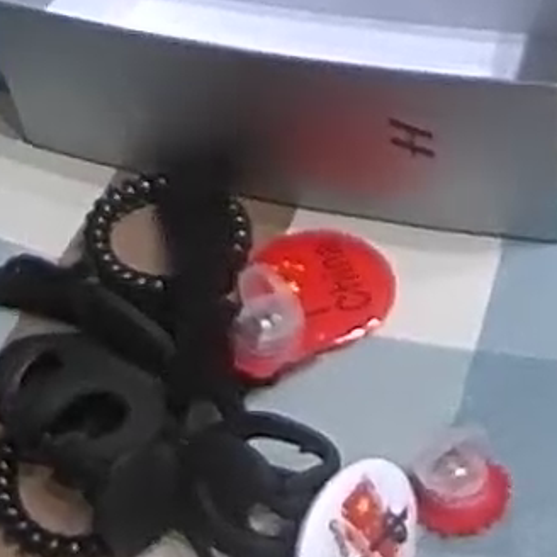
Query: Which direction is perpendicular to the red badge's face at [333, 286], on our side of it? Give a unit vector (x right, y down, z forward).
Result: x=-0.02, y=-0.57, z=-0.82
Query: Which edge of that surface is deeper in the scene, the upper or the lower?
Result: Upper
